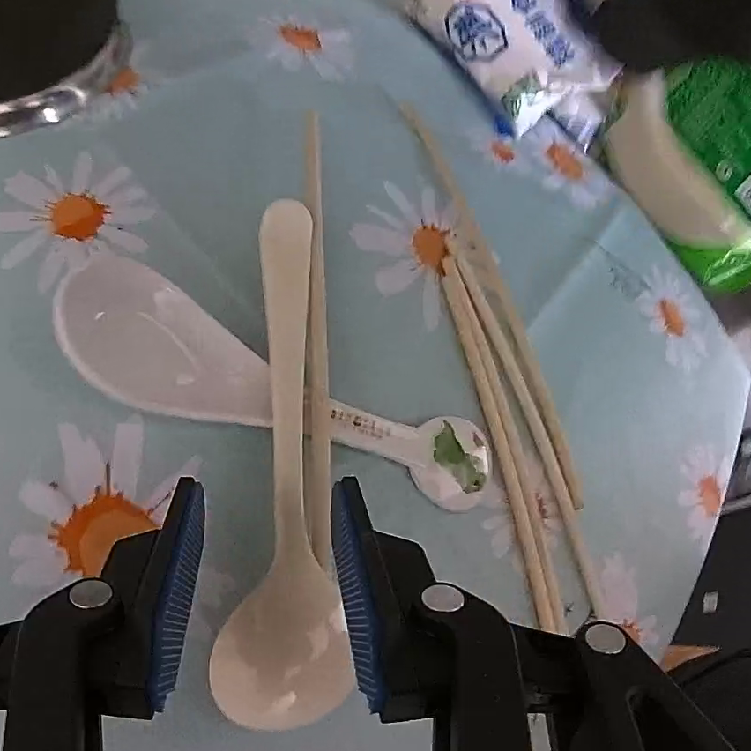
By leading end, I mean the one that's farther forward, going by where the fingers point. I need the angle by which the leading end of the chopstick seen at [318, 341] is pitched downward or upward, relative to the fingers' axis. 48 deg up
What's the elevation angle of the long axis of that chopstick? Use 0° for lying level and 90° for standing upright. 2 deg
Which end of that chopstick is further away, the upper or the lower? Upper
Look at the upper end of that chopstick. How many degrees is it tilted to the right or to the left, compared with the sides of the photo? 1 deg left
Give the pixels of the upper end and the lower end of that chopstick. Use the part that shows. [311, 110] and [319, 573]
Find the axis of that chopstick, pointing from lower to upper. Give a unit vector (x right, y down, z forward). (-0.06, -0.91, 0.41)
